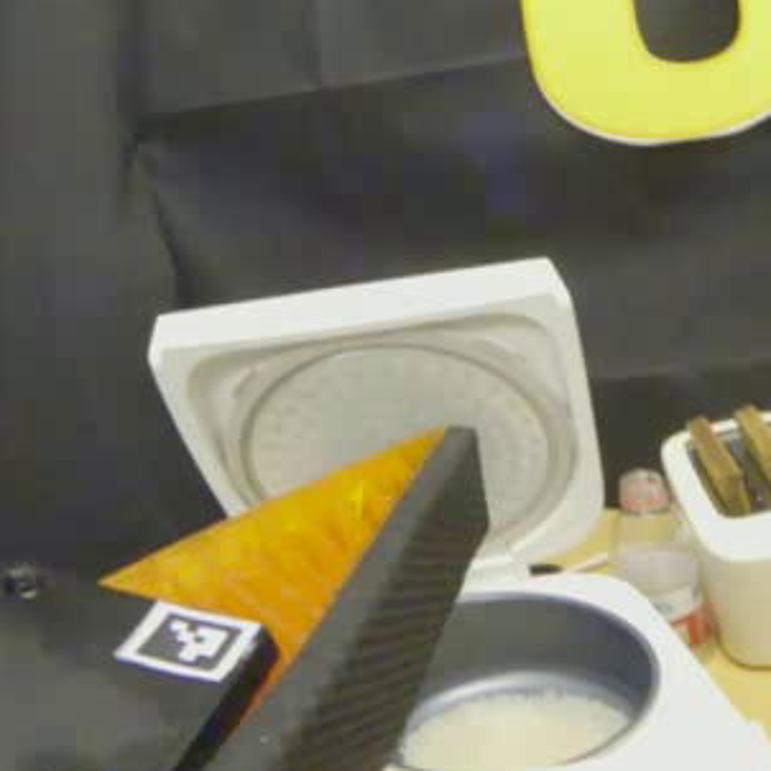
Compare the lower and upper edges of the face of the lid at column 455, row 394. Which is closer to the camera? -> the upper edge
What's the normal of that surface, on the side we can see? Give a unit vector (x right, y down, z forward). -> (0.04, 0.58, -0.82)
